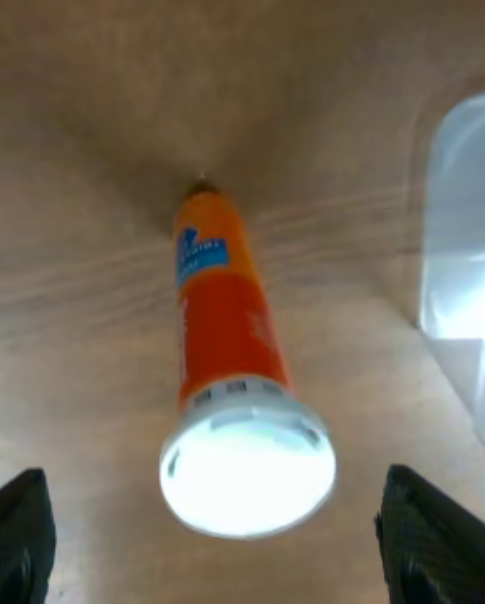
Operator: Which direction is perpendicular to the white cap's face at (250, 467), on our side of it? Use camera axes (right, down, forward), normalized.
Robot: [0.07, 0.36, -0.93]
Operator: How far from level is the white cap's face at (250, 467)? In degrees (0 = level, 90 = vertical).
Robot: 7 deg
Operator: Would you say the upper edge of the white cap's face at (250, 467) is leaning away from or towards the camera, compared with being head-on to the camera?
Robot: towards the camera
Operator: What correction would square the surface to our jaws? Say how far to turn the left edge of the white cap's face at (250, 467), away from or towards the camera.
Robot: turn it away from the camera by 2 deg
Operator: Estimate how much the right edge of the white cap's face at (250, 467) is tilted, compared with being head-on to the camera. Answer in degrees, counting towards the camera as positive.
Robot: -6
